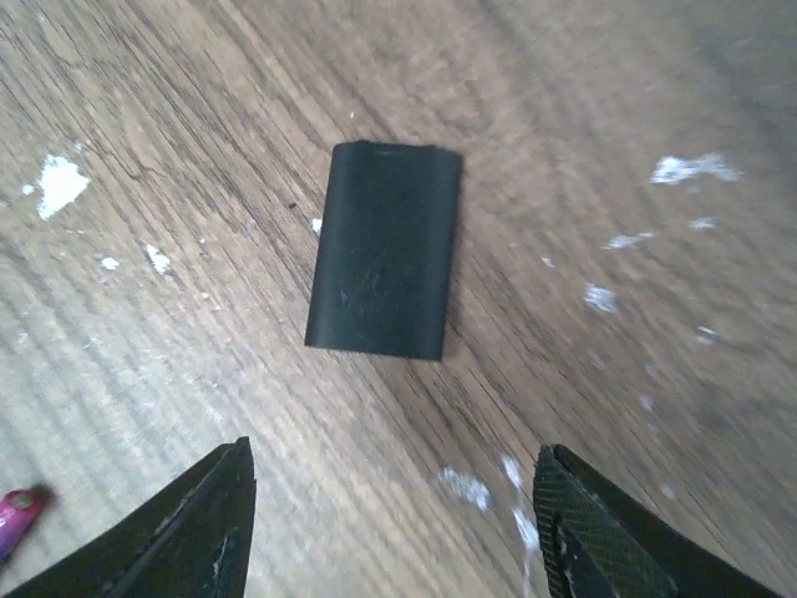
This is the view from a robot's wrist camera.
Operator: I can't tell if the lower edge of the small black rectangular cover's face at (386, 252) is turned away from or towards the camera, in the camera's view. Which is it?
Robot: towards
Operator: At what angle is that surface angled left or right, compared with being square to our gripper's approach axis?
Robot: left by 3°
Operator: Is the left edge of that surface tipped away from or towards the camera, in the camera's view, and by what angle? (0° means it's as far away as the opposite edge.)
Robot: away by 5°
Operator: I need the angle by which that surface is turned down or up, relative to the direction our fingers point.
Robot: up by 35°
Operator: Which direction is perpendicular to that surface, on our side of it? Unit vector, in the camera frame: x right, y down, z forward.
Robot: (-0.06, -0.17, -0.98)
